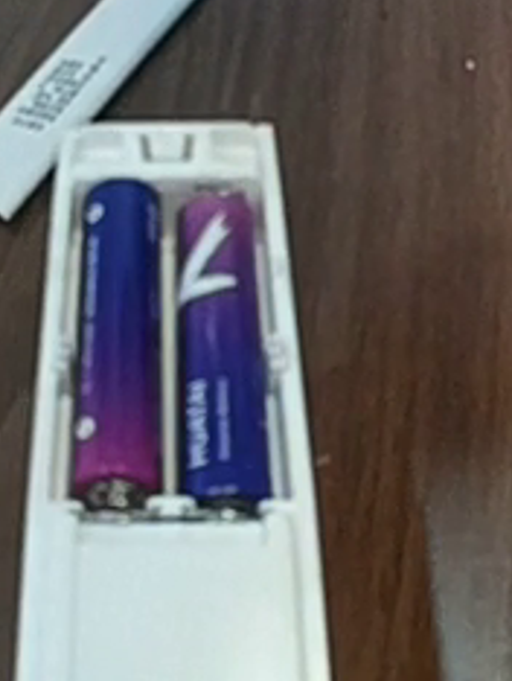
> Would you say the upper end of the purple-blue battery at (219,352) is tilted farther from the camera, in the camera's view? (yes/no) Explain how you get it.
Ends: upper (212,193); lower (224,511)
Axis, lower to upper (right, down, forward): [-0.06, -0.81, 0.59]
Result: yes
